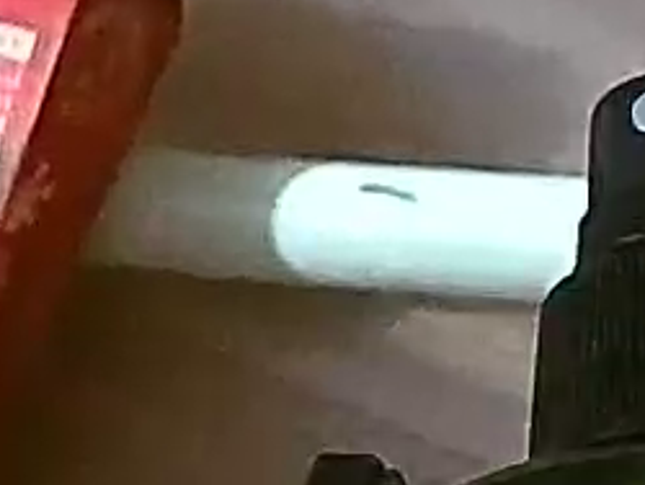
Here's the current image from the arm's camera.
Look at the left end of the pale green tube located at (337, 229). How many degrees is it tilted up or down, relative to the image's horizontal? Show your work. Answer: Ends: left (95, 204); right (581, 252)
Result: 6 deg up
